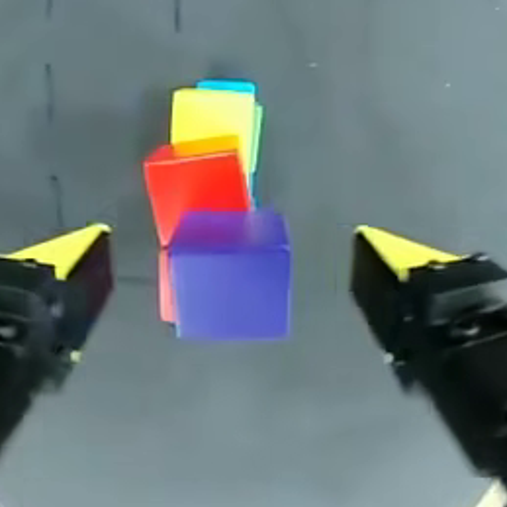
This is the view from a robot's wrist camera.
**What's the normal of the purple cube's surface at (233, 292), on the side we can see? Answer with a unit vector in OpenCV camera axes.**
[0.02, 0.49, -0.87]

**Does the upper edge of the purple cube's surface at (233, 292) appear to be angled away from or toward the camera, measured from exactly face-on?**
toward

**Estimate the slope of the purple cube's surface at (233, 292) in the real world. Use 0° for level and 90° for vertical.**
4 degrees

